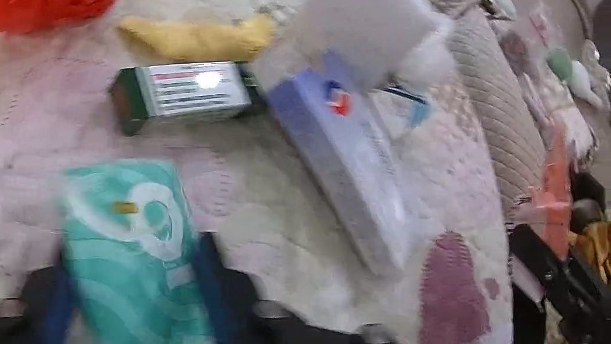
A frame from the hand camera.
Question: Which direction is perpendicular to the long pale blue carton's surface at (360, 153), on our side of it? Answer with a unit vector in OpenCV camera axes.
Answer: x=0.69, y=-0.22, z=-0.69

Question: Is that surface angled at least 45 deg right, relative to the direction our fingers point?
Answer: nope

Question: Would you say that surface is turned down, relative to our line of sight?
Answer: nope

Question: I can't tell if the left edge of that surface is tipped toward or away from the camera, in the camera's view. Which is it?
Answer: toward the camera

